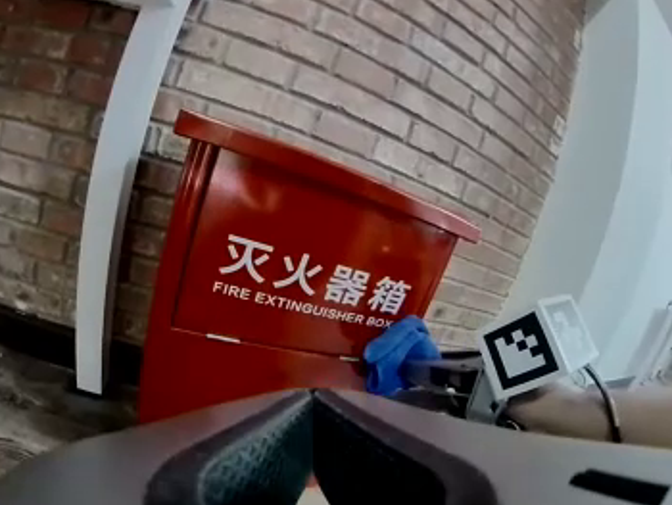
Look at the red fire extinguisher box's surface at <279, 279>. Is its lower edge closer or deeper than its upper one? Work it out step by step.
Normal (right, down, forward): (0.29, 0.31, -0.91)
Result: Deeper

